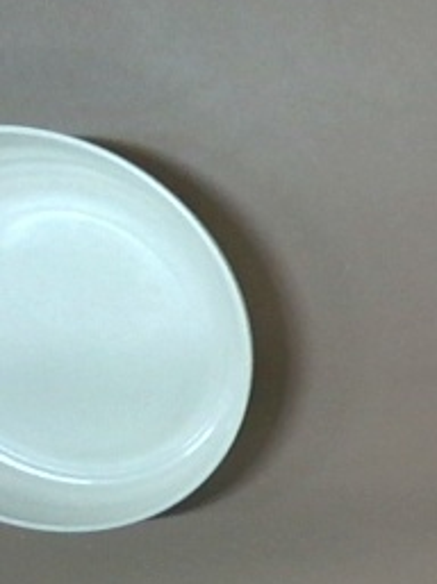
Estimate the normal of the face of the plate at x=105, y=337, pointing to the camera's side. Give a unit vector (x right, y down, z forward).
x=-0.48, y=0.16, z=-0.86
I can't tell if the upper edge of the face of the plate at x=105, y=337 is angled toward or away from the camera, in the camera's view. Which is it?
Toward.
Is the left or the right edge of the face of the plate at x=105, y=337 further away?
Left.
